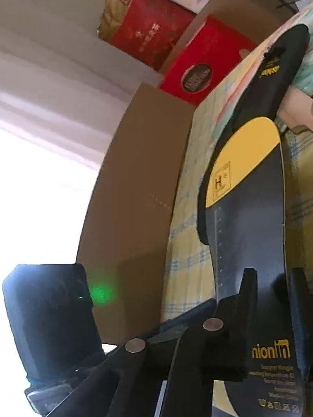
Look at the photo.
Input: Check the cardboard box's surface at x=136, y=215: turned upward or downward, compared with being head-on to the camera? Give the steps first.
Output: Normal (right, down, forward): [0.31, -0.34, -0.89]
Result: Upward
